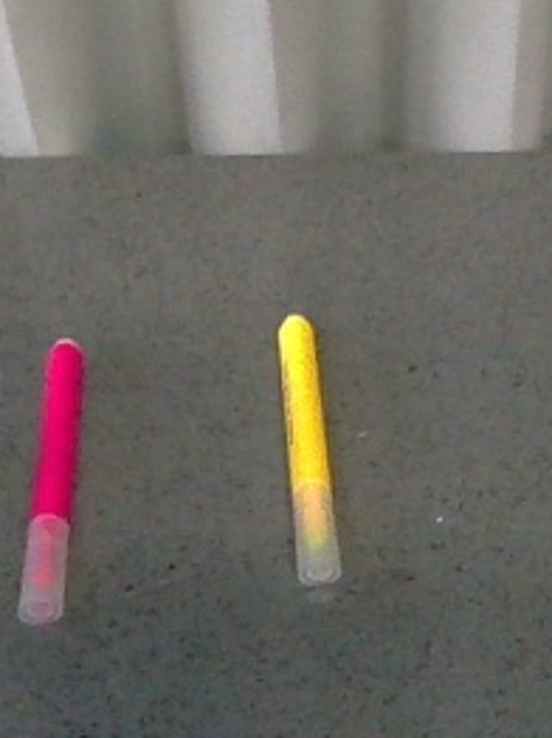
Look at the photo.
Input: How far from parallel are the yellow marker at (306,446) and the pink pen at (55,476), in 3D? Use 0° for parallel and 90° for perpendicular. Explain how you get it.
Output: Ends: upper (294,316); lower (320,584)
Axis, lower to upper (right, down, forward): (-0.06, -0.72, 0.70)
Other ends: upper (71,339); lower (39,624)
Other axis, lower to upper: (-0.08, -0.72, 0.69)
Result: 1°
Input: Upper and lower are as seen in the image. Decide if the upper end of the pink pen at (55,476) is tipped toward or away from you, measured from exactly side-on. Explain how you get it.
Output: Ends: upper (71,339); lower (39,624)
Axis, lower to upper (right, down, forward): (-0.08, -0.72, 0.69)
Result: away
